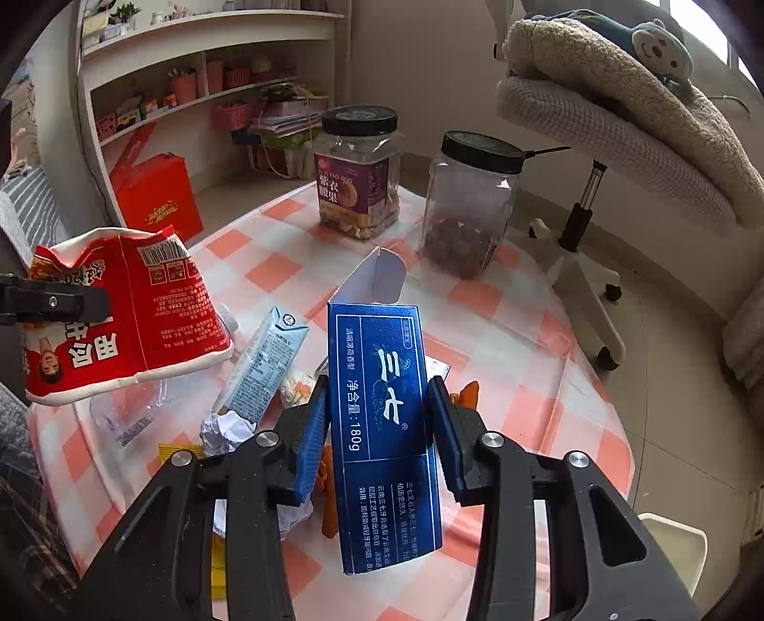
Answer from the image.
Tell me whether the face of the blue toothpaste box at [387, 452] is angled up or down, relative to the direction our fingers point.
up

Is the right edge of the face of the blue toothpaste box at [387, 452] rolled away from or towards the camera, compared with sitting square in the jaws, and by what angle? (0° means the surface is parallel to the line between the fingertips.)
away from the camera by 12 degrees

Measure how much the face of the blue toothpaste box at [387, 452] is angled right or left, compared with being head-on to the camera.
right by 13 degrees

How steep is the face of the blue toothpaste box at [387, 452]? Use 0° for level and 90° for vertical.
19 degrees

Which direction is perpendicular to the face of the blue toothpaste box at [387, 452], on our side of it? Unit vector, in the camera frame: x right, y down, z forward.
[0.21, -0.41, -0.89]

